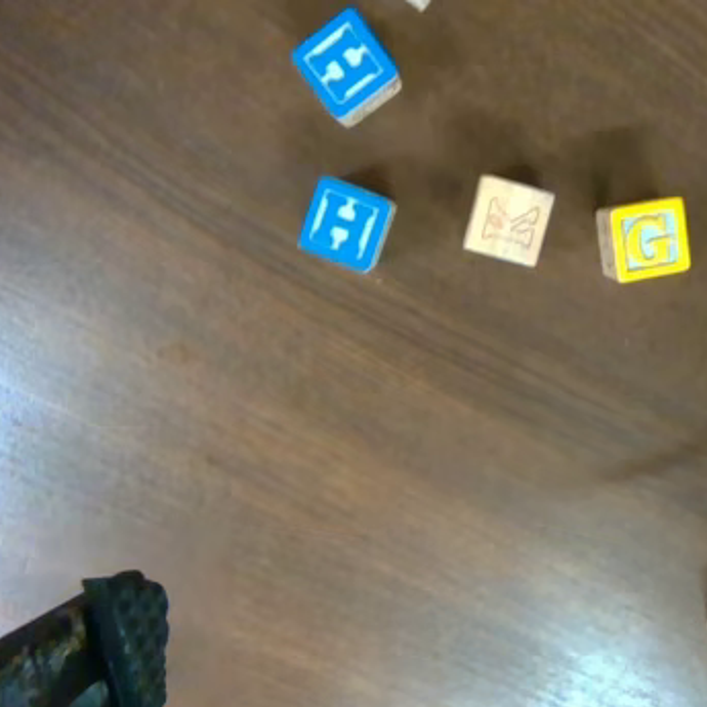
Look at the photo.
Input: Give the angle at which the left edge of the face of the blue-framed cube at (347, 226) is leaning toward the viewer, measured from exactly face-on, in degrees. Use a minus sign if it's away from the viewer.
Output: -9
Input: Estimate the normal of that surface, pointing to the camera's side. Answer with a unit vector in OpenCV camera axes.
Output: (-0.16, 0.21, -0.97)
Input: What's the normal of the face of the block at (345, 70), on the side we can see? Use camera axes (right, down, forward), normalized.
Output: (-0.15, 0.20, -0.97)
